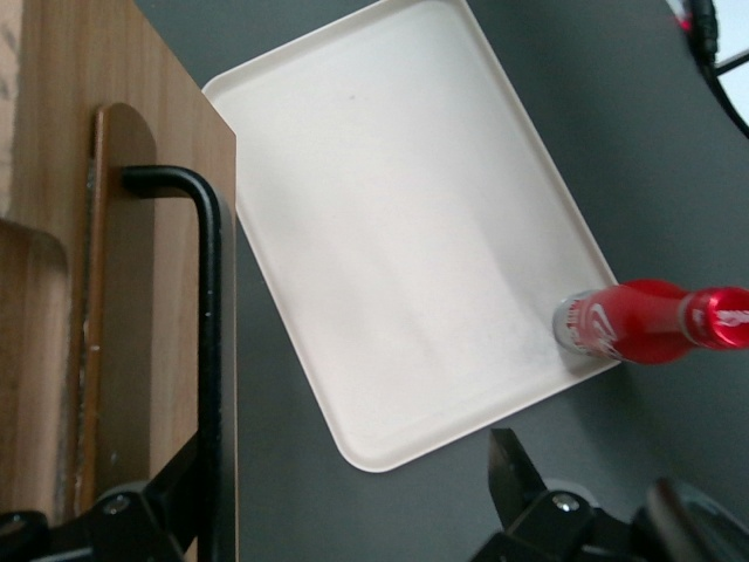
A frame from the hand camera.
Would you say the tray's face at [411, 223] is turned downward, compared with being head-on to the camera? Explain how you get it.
Normal (right, down, forward): (-0.07, -0.10, -0.99)
Result: no

